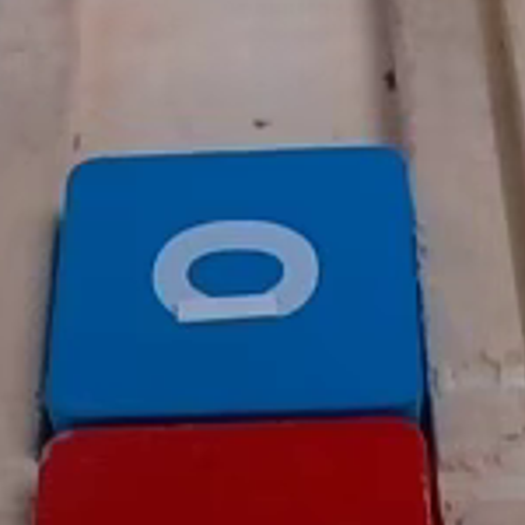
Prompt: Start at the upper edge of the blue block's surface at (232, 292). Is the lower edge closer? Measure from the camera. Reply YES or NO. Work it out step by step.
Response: Normal (right, down, forward): x=-0.05, y=-0.74, z=-0.67
Result: YES

